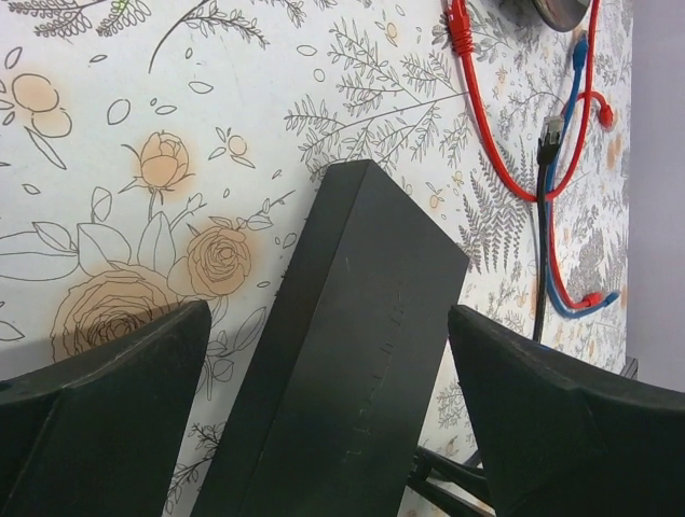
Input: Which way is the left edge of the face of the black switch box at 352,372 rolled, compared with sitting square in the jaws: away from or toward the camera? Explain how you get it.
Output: Normal (right, down, forward): [0.72, 0.04, -0.70]
Line between the fingertips: [1.00, 0.00, 0.02]
Result: toward the camera
